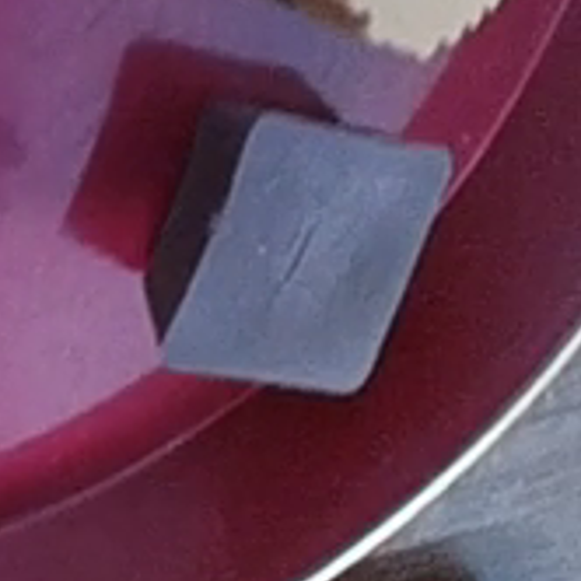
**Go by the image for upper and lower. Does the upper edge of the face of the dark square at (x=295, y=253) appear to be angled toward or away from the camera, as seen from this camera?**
toward the camera

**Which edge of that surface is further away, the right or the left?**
the right edge

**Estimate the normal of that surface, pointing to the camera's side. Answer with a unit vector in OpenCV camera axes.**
[0.47, 0.41, -0.78]

